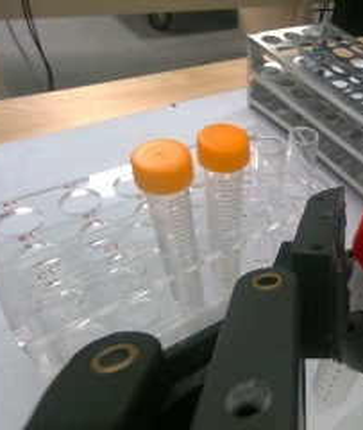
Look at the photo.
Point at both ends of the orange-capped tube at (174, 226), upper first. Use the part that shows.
(155, 140) and (193, 311)
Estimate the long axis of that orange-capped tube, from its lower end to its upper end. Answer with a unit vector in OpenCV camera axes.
x=-0.13, y=-0.70, z=-0.70
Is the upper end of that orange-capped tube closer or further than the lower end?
closer
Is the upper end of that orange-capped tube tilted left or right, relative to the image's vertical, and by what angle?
12 deg left
